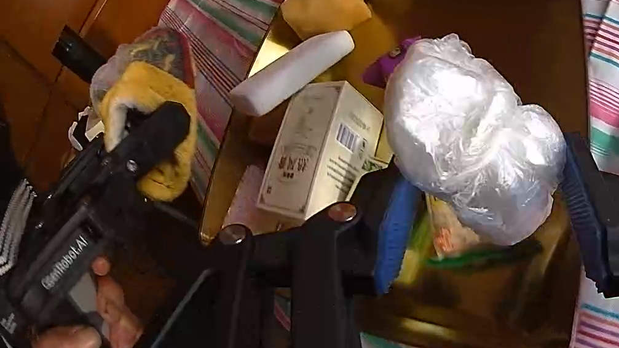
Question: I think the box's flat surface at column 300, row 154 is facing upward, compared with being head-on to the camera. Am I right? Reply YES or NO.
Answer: YES

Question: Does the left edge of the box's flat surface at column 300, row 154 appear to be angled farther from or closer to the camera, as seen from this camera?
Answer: Farther

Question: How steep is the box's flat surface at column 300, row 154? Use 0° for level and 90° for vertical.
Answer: 4°

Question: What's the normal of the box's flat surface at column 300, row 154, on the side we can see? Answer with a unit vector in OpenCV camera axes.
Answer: (-0.67, -0.35, -0.66)

